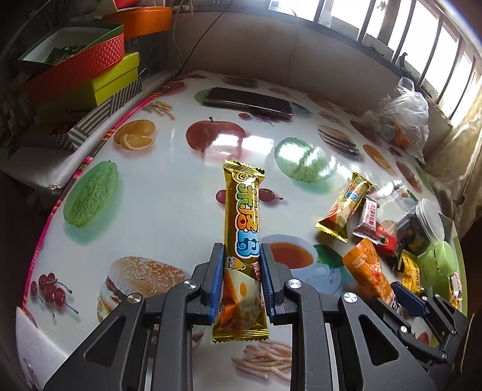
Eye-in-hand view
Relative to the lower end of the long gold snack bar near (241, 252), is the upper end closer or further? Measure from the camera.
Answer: further
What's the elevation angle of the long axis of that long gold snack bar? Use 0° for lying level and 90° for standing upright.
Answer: 3 deg
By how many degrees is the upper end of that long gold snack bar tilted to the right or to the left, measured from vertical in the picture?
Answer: left by 1 deg
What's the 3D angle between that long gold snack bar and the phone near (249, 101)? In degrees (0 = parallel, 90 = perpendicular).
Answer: 80 deg
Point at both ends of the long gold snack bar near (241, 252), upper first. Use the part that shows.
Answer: (240, 159) and (242, 343)
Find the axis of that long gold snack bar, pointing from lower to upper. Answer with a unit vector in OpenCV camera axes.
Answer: [-0.01, -0.84, 0.55]
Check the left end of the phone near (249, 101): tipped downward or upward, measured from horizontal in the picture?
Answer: up
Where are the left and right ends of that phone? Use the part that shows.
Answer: (204, 94) and (293, 111)
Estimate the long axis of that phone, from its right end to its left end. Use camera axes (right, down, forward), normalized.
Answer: [-0.98, -0.21, -0.02]
